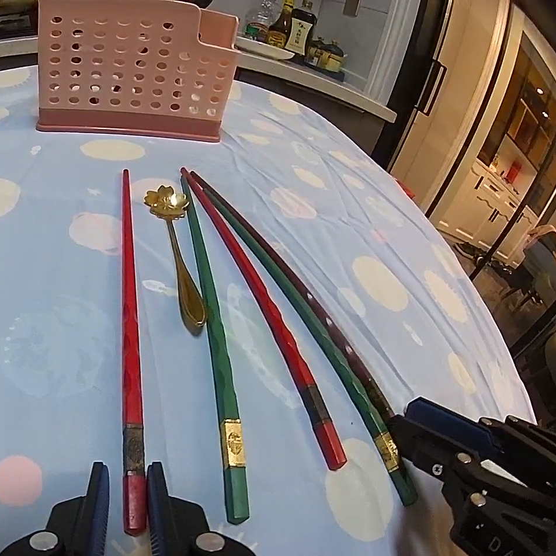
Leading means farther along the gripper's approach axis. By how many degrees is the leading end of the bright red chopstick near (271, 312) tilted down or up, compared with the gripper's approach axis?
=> up by 44 degrees
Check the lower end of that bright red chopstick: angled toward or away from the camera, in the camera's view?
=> toward the camera
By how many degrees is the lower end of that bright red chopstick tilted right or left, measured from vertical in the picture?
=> right by 28 degrees
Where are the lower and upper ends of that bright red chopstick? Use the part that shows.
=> (339, 468) and (182, 168)
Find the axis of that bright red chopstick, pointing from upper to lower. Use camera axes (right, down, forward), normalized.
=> x=0.42, y=0.69, z=-0.58
